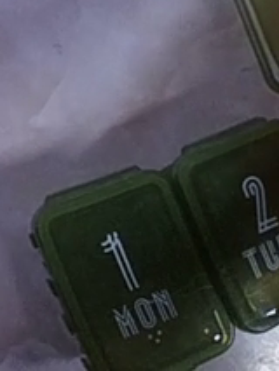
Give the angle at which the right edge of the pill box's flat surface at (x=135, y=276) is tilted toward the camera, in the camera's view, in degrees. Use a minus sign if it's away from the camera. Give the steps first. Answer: Normal (right, down, forward): [0.22, -0.08, -0.97]
Result: -13
